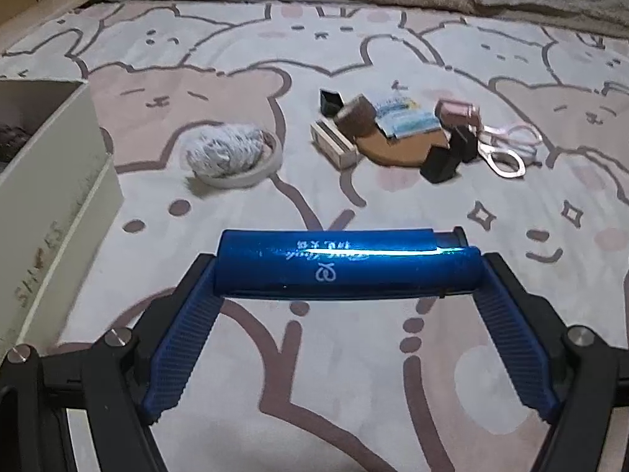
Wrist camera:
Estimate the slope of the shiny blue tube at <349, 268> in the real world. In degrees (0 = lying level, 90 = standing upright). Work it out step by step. Ends: right <484, 260>; left <213, 265>
Axis, left to right (right, down, forward): (1.00, 0.00, -0.04)
Up: (0.00, -0.64, -0.77)
Result: 2 degrees.
